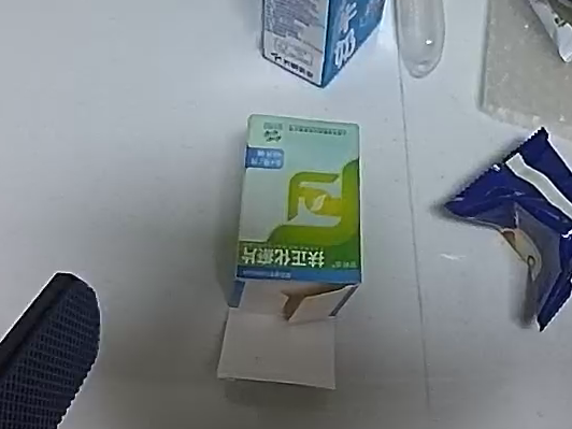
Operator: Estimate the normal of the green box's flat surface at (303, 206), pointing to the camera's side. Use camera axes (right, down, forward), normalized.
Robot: [0.03, -0.39, -0.92]
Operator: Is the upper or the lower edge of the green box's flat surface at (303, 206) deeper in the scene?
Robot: upper
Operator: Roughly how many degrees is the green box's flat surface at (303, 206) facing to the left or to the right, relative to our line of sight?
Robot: 3° right
